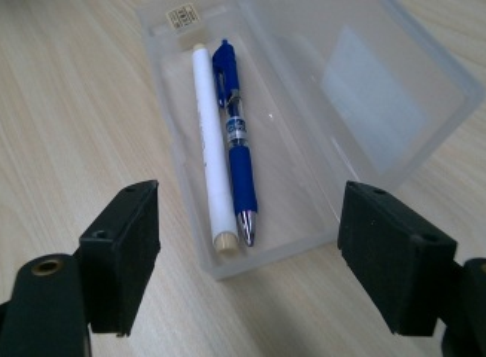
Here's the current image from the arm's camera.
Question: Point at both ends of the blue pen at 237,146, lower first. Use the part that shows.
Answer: 251,246 and 221,41

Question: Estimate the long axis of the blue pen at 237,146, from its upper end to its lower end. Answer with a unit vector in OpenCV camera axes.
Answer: (0.13, 0.86, -0.49)

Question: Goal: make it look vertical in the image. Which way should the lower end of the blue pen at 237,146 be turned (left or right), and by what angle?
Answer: turn it 8 deg left

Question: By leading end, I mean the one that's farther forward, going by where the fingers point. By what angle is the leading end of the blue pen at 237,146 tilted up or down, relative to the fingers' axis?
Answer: 42 deg up

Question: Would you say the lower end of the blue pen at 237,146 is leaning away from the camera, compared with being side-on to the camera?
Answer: no

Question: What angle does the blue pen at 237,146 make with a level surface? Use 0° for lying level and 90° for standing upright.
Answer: 1 deg

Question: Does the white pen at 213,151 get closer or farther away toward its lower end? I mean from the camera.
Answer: closer

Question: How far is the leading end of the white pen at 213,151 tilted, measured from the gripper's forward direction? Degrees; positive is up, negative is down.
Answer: 42

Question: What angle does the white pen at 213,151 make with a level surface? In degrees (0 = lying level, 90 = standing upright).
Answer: 1 deg

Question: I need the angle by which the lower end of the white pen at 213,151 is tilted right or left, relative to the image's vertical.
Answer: 7 deg right

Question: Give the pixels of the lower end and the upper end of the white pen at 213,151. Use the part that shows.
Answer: 226,252 and 199,45

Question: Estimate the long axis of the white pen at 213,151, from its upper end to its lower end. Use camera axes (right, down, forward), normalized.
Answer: (0.15, 0.86, -0.49)

